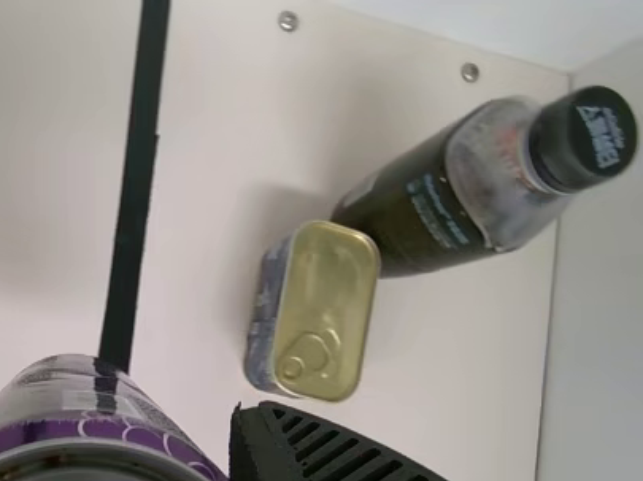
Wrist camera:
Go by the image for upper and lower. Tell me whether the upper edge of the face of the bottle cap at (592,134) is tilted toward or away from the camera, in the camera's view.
away from the camera
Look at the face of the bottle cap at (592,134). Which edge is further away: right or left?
the right edge
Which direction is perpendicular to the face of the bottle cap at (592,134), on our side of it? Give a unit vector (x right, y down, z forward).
[0.45, -0.21, -0.87]
